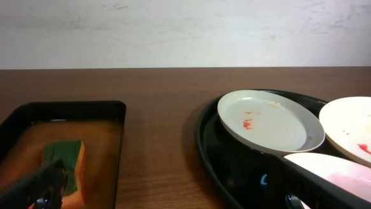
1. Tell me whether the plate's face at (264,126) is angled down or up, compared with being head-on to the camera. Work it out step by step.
Normal (right, down, forward): x=0.10, y=-0.81, z=-0.58
Result: Up.
